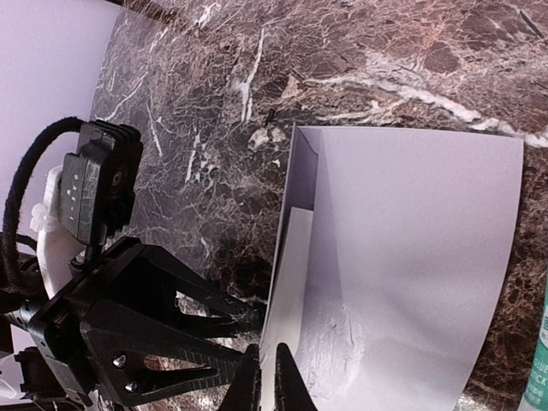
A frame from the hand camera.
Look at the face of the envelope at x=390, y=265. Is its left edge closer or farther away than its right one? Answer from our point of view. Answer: Farther away
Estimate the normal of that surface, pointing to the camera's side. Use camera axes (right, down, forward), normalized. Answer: [-0.64, -0.09, -0.76]
